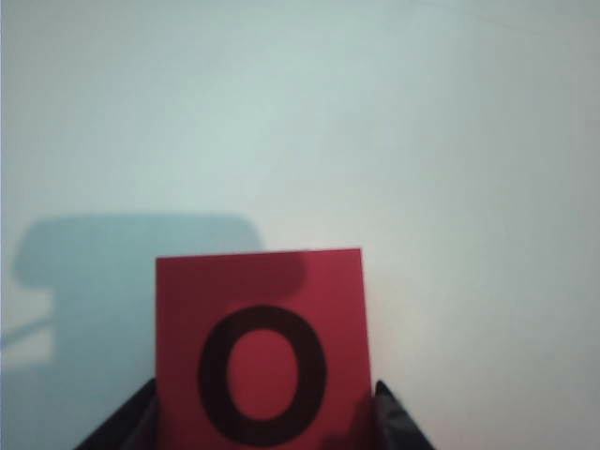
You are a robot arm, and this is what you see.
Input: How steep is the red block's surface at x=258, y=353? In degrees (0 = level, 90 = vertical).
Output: 4°
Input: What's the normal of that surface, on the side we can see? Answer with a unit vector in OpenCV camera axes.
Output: x=0.02, y=-0.09, z=-1.00
